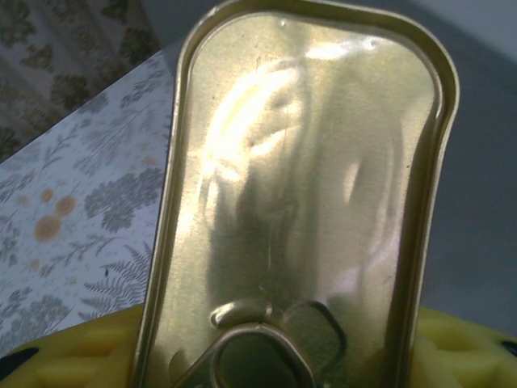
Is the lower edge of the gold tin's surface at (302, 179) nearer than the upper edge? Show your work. Normal (right, down, forward): x=-0.01, y=-0.09, z=-1.00
Result: Yes.
